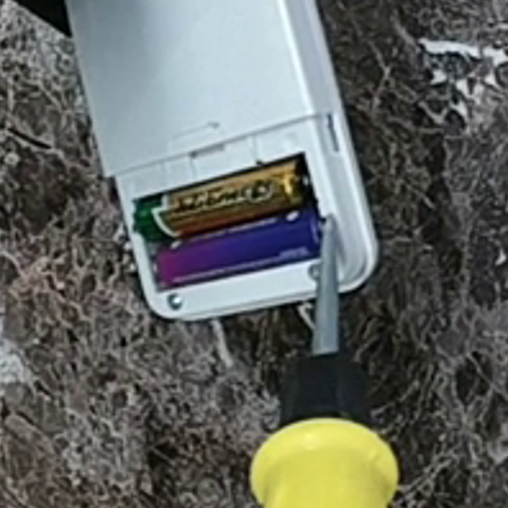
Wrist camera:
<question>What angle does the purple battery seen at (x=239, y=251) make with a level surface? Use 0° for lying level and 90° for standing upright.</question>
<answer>42 degrees</answer>
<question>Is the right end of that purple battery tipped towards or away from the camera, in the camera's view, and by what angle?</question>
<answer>towards the camera by 31 degrees</answer>
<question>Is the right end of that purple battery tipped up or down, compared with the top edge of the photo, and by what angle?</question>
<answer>up by 13 degrees</answer>
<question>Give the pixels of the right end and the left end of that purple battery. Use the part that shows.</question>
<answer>(x=323, y=232) and (x=155, y=269)</answer>
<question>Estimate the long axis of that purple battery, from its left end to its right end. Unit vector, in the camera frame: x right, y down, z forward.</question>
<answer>(0.85, -0.19, -0.50)</answer>
